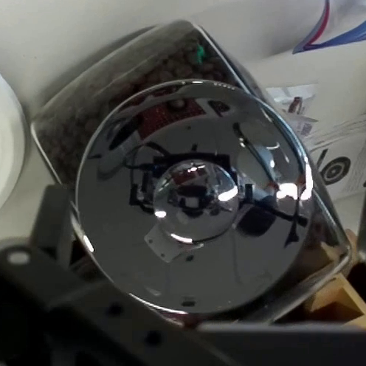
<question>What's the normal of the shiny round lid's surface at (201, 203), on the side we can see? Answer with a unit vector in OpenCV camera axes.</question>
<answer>x=0.04, y=0.08, z=-1.00</answer>
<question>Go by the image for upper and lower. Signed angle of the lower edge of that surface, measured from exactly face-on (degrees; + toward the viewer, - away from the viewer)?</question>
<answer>-7</answer>
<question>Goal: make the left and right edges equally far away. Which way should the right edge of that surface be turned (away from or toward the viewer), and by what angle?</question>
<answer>Turn it 4 deg toward the viewer.</answer>
